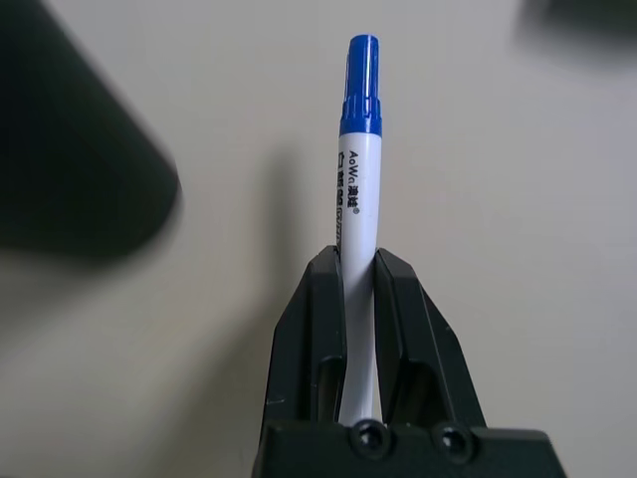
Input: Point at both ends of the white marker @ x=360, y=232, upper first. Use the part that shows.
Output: x=360, y=35 and x=358, y=425
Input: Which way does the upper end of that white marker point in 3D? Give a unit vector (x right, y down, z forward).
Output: [0.00, -1.00, -0.08]
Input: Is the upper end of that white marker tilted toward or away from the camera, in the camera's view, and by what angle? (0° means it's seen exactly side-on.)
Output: 5° toward the camera
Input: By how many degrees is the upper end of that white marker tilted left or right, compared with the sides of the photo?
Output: 0°
